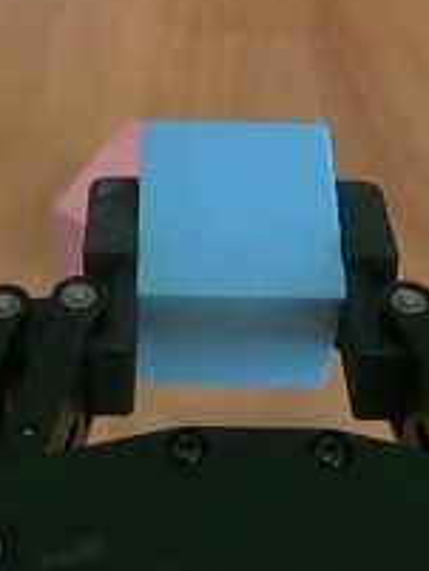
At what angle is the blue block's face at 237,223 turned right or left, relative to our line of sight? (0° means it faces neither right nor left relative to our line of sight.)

right by 4 degrees

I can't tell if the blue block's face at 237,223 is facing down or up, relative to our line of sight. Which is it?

up

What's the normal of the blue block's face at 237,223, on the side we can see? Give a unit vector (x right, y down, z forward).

x=0.05, y=-0.47, z=-0.88

